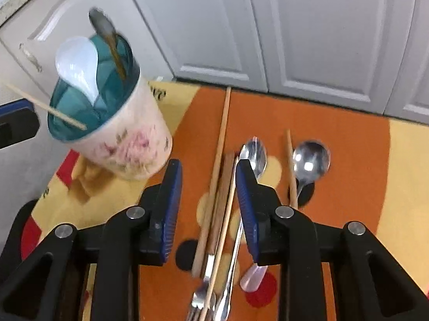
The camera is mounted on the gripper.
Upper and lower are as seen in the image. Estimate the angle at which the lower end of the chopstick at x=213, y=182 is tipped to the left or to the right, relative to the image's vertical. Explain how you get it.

Ends: lower x=195, y=277; upper x=229, y=86
Result: 10° left.

